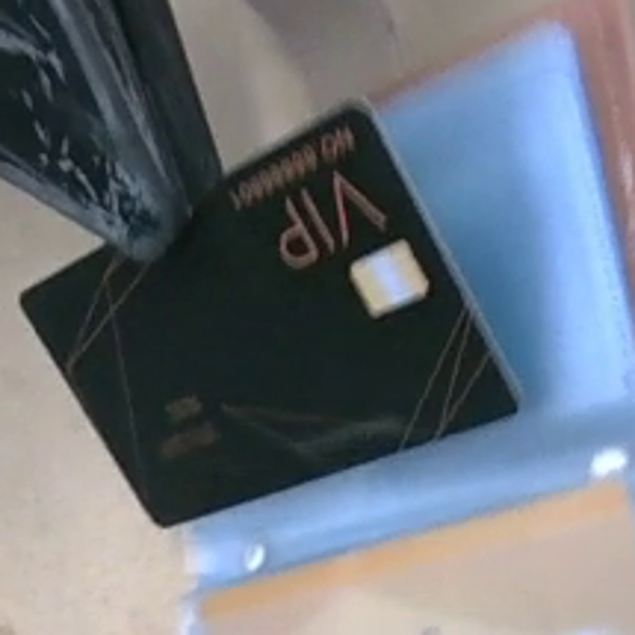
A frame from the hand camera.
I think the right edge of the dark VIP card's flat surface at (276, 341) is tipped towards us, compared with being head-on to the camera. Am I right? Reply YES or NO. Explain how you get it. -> Normal (right, down, forward): (-0.40, 0.32, -0.86)
Result: YES
